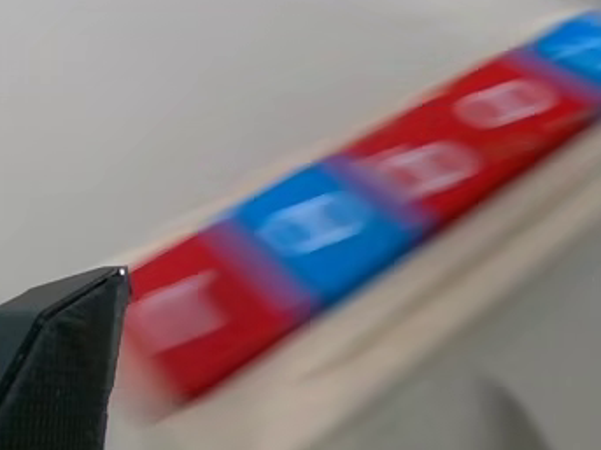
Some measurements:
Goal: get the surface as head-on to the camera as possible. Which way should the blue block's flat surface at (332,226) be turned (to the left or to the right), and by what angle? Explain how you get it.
Normal (right, down, forward): x=-0.05, y=-0.69, z=-0.72
Result: turn it 2° right
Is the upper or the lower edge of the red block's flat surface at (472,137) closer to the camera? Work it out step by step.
Normal (right, down, forward): x=-0.06, y=-0.68, z=-0.73
Result: lower
